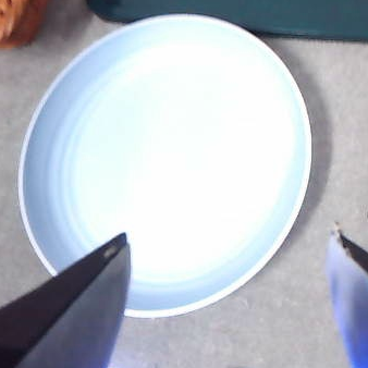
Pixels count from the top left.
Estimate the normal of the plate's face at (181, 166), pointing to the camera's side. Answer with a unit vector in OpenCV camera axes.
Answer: [-0.34, -0.20, -0.92]
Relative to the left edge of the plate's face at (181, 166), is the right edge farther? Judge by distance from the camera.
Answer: no
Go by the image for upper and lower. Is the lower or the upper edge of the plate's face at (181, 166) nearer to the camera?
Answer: lower
